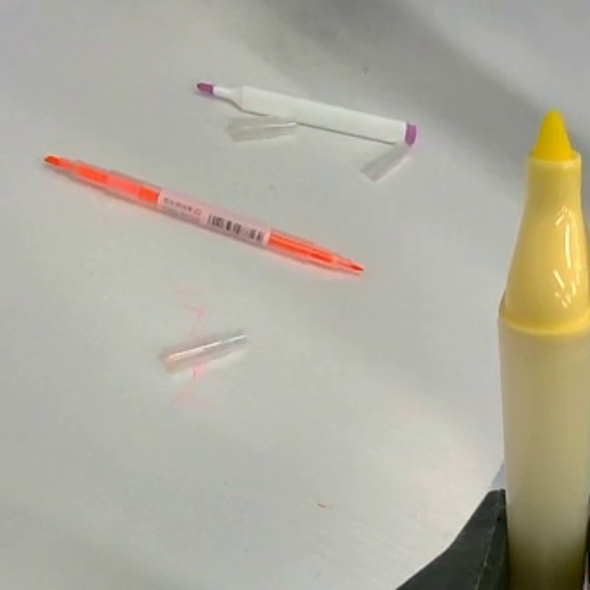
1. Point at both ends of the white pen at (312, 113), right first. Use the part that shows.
(416, 136) and (197, 86)
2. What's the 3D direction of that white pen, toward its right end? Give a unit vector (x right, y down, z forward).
x=0.99, y=0.08, z=0.13
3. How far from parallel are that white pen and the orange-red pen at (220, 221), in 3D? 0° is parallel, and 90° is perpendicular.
16 deg
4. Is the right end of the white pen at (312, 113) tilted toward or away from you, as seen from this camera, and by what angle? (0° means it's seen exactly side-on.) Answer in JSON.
{"direction": "away", "degrees": 8}
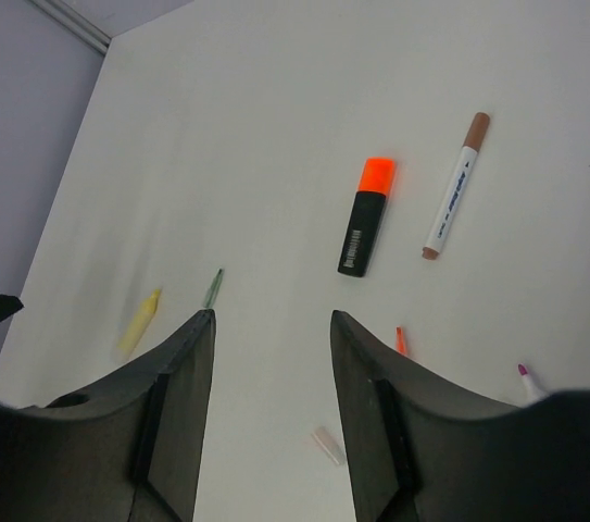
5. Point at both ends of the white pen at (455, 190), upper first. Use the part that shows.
(484, 113) and (428, 259)
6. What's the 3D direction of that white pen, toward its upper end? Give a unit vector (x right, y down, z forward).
x=0.37, y=-0.93, z=0.06
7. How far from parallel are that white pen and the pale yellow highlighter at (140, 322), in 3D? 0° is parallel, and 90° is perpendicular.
13 deg
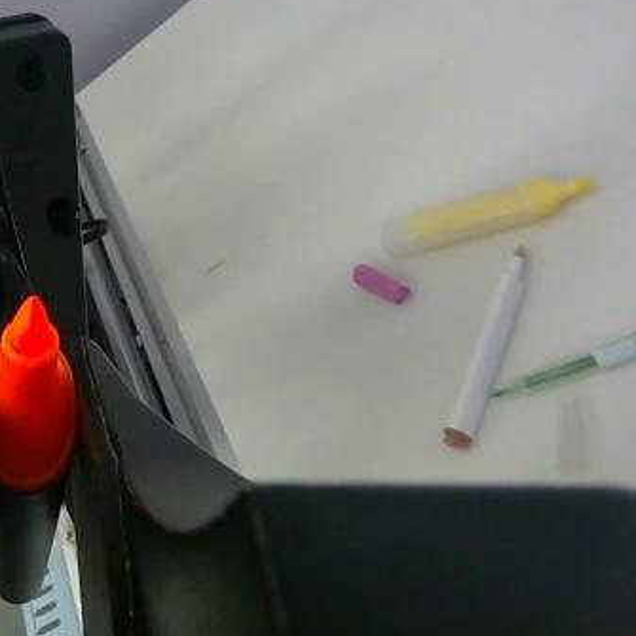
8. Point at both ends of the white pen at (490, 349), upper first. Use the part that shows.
(524, 248) and (456, 449)
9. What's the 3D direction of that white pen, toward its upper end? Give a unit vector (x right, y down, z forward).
x=0.35, y=-0.88, z=0.33
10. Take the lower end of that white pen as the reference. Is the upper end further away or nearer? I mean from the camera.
further away
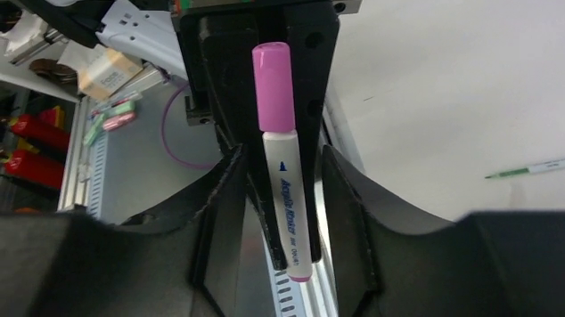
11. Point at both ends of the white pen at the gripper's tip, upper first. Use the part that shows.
(267, 43) and (301, 282)
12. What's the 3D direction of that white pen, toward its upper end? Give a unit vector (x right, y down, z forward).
x=-0.12, y=-0.79, z=-0.61
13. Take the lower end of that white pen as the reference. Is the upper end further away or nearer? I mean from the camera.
nearer
